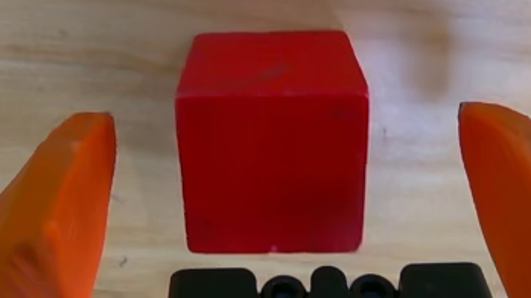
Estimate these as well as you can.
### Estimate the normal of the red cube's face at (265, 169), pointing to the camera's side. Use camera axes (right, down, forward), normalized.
[0.00, 0.47, -0.88]

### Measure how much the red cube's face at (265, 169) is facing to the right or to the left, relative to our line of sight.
0°

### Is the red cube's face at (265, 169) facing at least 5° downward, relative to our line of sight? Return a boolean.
true

